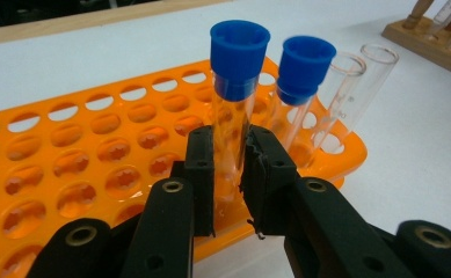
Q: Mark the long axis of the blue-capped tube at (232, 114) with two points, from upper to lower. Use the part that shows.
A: (238, 20) and (226, 201)
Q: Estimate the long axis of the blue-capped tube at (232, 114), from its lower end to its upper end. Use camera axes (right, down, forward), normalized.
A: [0.03, -0.73, -0.68]
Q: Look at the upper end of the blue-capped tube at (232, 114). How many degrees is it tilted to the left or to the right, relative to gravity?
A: To the left by 3°
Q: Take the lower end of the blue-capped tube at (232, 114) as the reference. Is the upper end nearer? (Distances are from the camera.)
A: Yes
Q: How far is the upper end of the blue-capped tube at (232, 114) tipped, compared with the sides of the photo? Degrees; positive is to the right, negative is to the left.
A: 4
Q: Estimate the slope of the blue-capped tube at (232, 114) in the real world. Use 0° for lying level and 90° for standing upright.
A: 83°
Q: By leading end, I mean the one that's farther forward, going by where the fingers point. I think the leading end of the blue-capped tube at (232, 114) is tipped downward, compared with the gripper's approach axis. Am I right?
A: Yes
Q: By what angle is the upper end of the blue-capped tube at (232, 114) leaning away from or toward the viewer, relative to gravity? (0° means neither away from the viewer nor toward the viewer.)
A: Away from the viewer by 6°
